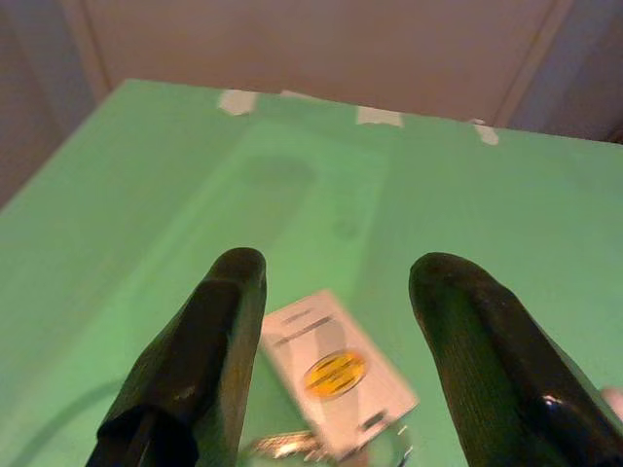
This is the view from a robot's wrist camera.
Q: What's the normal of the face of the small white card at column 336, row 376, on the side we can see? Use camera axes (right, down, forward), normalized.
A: [0.08, -0.69, -0.72]
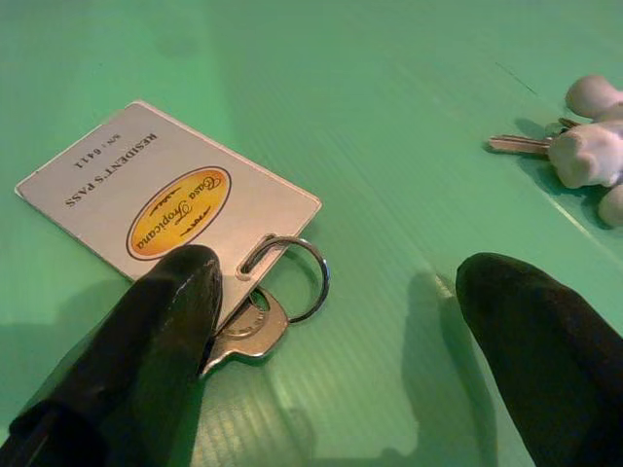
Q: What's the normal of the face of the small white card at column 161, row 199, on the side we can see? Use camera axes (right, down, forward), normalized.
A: [0.03, -0.54, -0.84]
